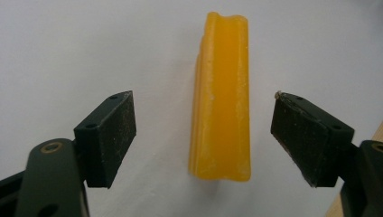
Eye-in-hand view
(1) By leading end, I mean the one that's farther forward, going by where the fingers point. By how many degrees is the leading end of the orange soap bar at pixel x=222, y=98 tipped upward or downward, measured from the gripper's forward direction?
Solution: Upward by 55°.
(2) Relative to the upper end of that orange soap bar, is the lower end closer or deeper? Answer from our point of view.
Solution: Closer.
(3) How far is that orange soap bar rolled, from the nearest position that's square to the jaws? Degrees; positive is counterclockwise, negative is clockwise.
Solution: -4
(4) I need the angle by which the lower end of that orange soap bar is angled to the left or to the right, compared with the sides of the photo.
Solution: 0°.
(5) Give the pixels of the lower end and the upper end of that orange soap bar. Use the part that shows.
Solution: x=222, y=180 and x=223, y=12
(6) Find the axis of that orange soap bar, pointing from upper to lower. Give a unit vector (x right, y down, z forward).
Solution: (-0.05, 0.95, -0.29)
